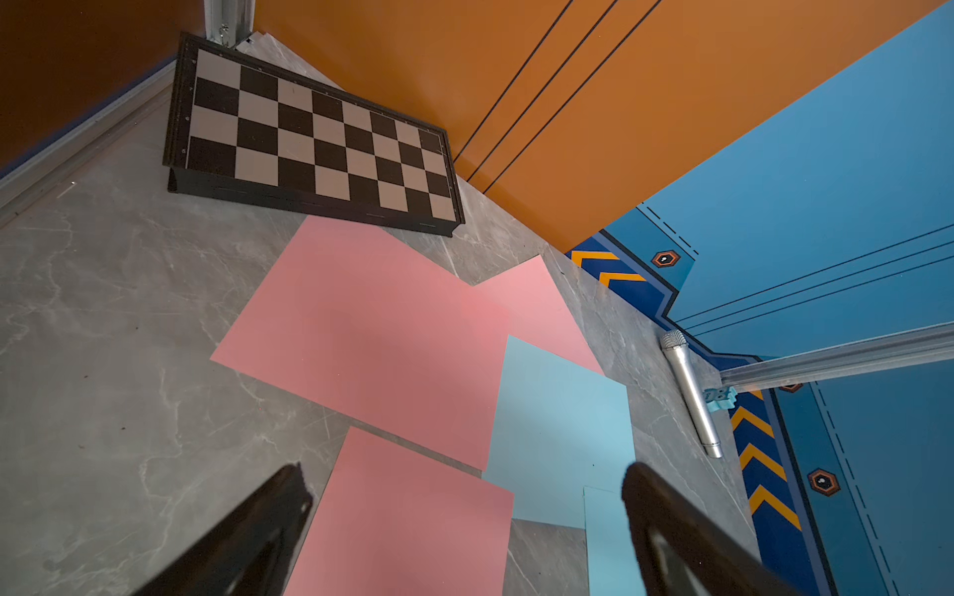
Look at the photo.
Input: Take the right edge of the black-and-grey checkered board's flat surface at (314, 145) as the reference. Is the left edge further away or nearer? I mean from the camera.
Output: nearer
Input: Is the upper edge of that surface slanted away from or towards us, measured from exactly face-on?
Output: away from us
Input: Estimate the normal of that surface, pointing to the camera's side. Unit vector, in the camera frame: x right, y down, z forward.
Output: [0.57, -0.37, -0.73]
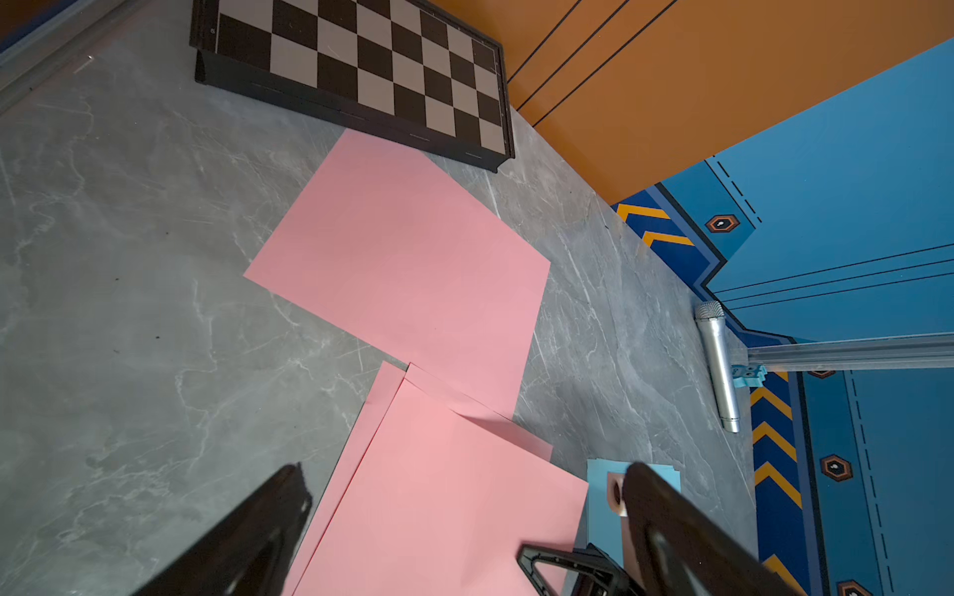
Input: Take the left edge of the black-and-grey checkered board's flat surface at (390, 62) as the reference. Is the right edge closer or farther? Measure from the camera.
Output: farther
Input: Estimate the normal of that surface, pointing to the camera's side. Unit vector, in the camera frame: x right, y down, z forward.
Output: [0.57, -0.19, -0.80]
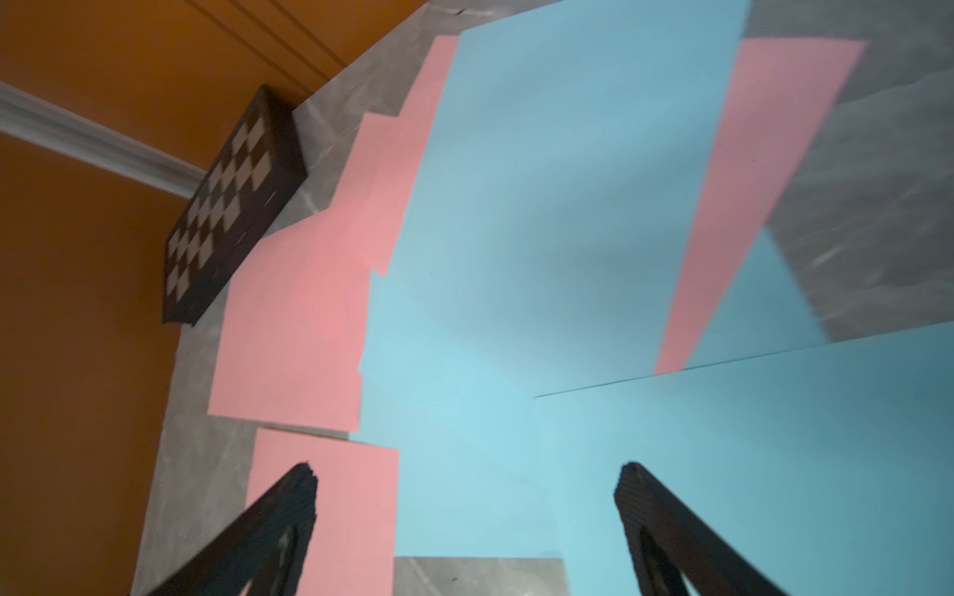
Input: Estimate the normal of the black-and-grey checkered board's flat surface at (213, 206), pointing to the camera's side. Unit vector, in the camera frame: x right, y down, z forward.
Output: [-0.53, -0.20, -0.83]
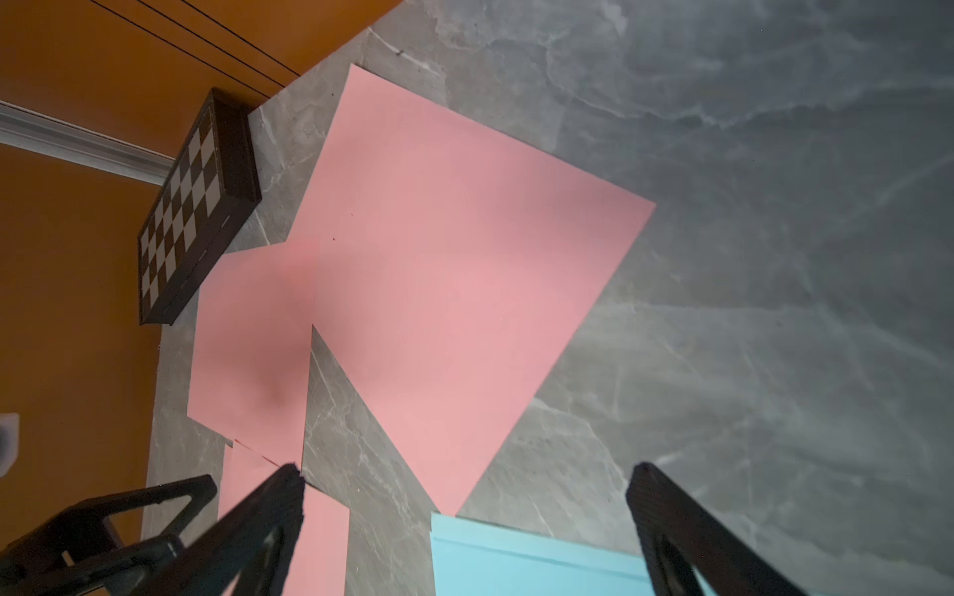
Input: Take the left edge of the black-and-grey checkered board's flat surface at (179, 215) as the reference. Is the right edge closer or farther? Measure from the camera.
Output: closer
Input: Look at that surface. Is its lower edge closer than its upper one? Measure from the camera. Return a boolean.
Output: true
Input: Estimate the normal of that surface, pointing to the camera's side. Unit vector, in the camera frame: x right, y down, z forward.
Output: [-0.54, -0.08, -0.84]
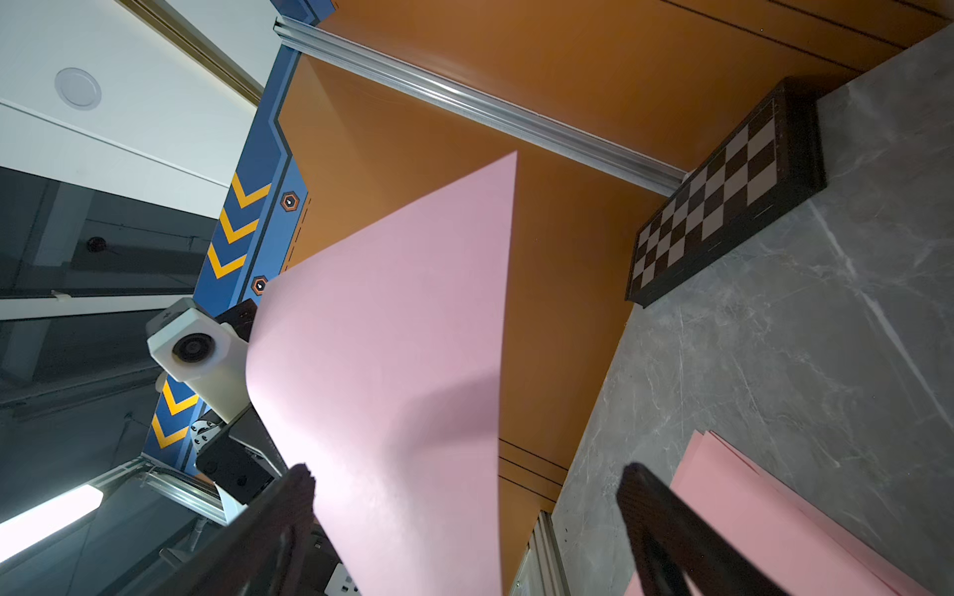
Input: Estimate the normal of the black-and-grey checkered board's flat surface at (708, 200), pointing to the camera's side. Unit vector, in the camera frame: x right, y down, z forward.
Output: [-0.93, -0.38, 0.02]
